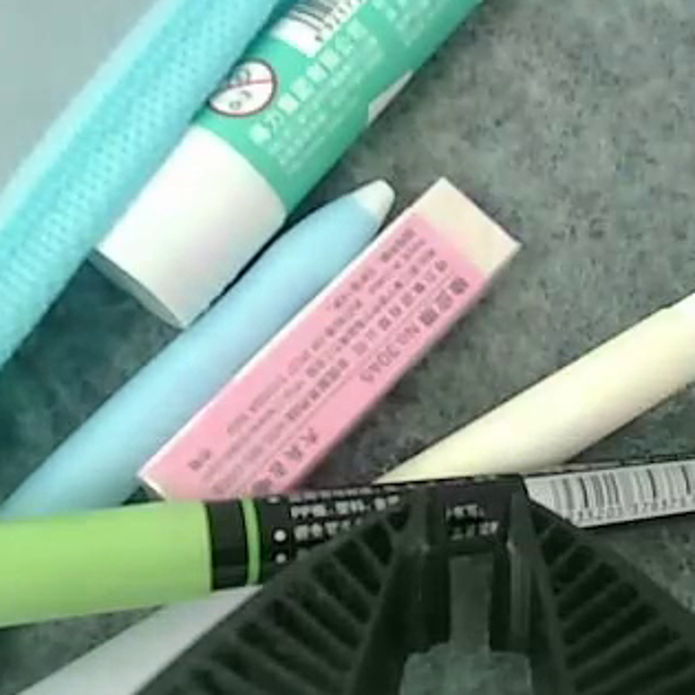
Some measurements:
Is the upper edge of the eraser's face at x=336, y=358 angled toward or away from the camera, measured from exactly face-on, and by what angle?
away from the camera by 12°
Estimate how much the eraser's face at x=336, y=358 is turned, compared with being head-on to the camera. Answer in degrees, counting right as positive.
3
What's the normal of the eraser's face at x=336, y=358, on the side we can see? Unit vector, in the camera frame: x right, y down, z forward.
(0.07, -0.22, -0.97)
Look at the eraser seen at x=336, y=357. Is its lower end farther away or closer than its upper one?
closer
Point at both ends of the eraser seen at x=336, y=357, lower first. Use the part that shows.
x=180, y=515 and x=484, y=208
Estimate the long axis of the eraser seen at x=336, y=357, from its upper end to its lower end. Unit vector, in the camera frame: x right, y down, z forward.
(-0.68, 0.70, -0.20)
